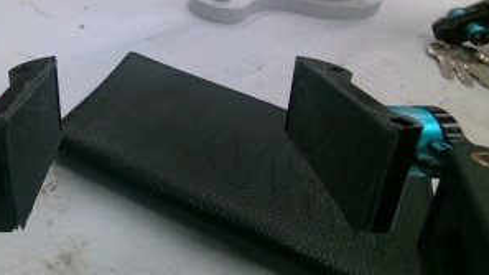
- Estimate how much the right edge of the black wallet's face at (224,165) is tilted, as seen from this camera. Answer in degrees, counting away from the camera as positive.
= 19
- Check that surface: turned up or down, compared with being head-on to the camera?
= up
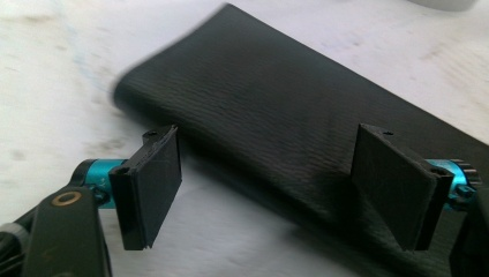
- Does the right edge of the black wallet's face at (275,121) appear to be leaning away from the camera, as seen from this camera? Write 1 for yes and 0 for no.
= 1
